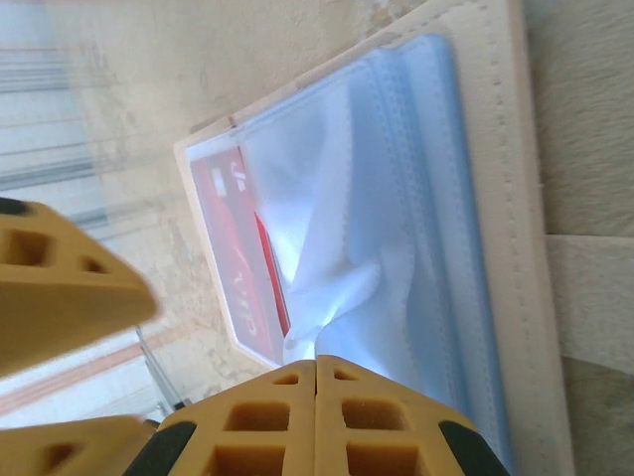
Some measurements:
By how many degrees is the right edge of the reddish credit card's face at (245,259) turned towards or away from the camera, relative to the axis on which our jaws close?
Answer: 53 degrees towards the camera.
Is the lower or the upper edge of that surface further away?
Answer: The lower edge.
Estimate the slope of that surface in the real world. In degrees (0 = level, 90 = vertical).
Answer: 1 degree.
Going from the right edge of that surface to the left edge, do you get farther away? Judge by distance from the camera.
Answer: Yes.
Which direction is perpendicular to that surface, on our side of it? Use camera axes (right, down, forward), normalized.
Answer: [-0.80, 0.27, -0.54]
